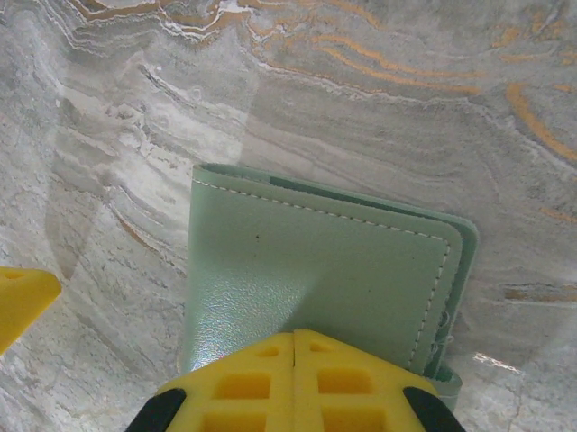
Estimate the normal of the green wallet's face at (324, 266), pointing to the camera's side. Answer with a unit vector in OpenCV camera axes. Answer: [-0.28, 0.23, -0.93]
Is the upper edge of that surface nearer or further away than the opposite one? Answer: nearer
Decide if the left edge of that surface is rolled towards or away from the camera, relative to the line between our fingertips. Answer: away from the camera
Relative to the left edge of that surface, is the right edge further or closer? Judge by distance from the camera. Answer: closer
